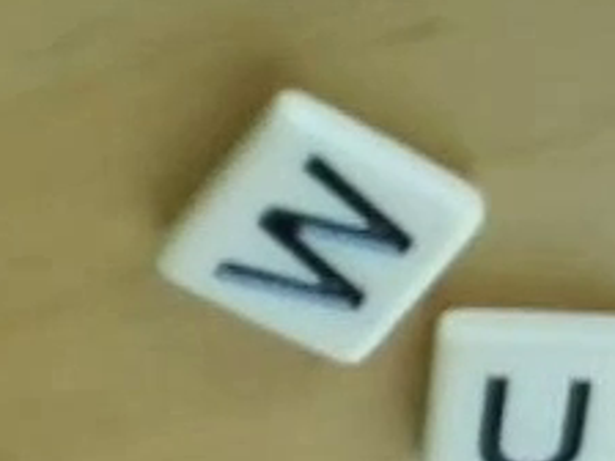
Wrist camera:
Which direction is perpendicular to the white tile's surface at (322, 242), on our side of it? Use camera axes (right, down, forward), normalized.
(-0.04, 0.58, -0.82)
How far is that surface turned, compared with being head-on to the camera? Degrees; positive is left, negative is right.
2
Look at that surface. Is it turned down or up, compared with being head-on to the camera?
down
